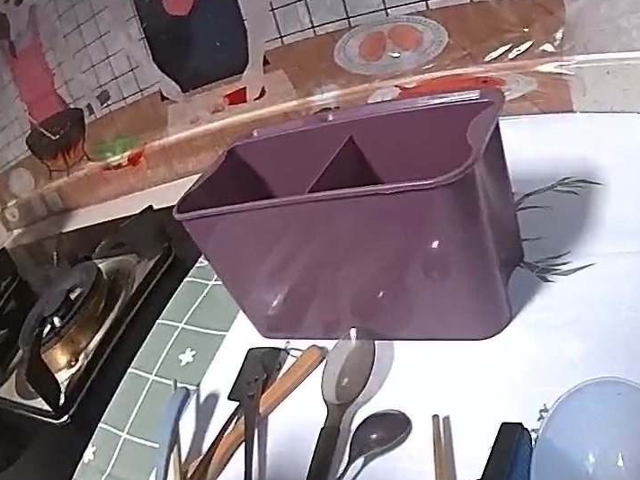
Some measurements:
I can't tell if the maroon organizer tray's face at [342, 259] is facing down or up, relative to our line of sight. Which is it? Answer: Down
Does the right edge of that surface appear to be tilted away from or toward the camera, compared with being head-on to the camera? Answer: Toward the camera
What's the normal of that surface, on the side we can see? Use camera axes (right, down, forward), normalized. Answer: (-0.40, 0.66, -0.63)
